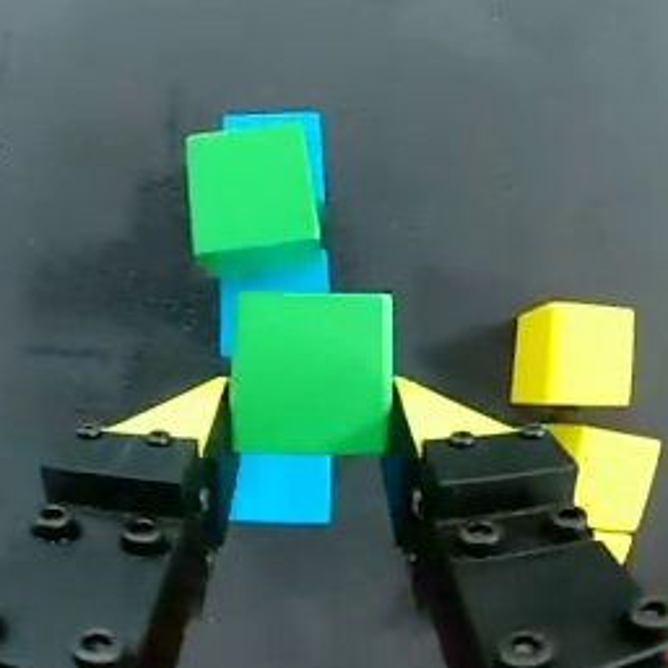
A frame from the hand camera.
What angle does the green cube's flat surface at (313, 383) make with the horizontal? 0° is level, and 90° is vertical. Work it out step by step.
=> Normal (right, down, forward): x=0.01, y=-0.11, z=-0.99
Up: x=0.05, y=-0.10, z=-0.99
Result: 2°
